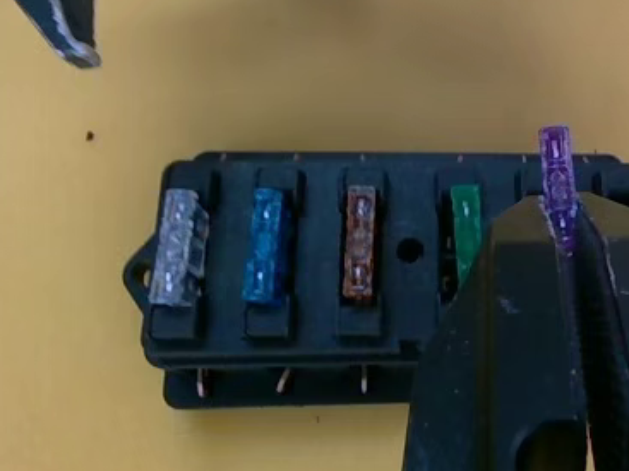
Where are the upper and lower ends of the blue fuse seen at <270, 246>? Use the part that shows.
<276, 189> and <264, 305>
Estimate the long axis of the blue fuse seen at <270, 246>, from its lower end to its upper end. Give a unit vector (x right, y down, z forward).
(0.06, -0.95, 0.29)
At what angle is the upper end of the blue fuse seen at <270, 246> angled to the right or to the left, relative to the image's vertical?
6 deg right.
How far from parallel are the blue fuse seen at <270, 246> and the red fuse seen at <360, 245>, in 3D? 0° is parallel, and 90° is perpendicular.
0 deg.
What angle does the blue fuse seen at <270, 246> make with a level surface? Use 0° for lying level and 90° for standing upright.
5 deg.
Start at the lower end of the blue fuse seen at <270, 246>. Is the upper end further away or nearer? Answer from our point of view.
Further away.
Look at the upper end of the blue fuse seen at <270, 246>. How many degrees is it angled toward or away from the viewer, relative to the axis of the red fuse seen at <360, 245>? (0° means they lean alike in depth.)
0 deg.
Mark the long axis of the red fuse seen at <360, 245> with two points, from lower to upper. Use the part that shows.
<357, 305> and <362, 187>
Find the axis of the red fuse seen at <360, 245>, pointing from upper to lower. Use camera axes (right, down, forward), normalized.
(-0.05, 0.96, -0.29)
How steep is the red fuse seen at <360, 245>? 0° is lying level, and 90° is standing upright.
5 deg.
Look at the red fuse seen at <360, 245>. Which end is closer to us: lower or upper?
Lower.
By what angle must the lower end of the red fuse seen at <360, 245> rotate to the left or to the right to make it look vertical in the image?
Turn it 2 deg right.
